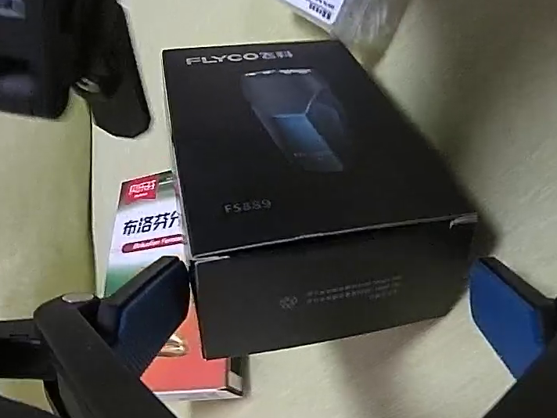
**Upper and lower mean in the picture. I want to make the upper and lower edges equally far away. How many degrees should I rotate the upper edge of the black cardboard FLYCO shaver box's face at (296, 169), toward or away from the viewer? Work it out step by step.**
Normal (right, down, forward): (0.02, -0.77, -0.64)
Result: Turn it 54° toward the viewer.

